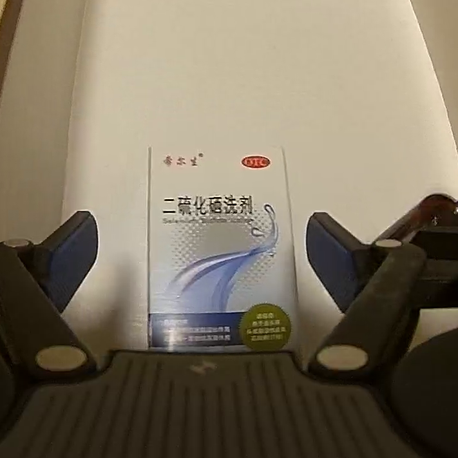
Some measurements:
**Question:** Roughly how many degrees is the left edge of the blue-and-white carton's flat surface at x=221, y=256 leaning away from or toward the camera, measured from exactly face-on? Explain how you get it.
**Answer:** Normal (right, down, forward): [0.11, -0.27, -0.96]
Result: 6° toward the camera

